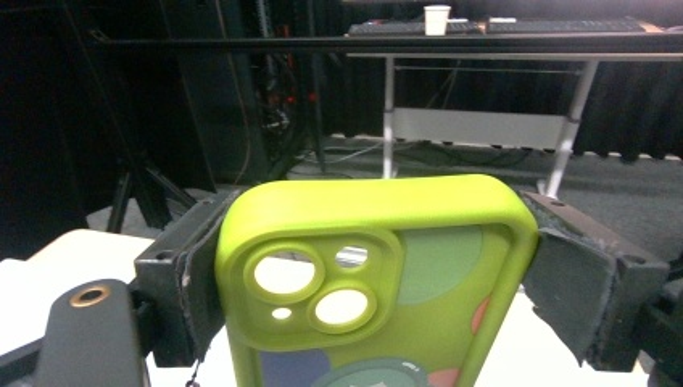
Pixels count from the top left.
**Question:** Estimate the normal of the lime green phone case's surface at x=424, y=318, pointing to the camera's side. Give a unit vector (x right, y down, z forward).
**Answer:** [0.15, 0.47, -0.87]

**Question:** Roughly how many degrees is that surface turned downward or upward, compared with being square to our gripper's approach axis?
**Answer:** downward by 11 deg

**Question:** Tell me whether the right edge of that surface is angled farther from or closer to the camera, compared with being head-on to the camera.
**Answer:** farther from the camera

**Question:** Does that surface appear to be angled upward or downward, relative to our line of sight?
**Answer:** downward

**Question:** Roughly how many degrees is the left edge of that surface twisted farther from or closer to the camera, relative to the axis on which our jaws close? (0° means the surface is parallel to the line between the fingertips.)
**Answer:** closer to the camera by 8 deg

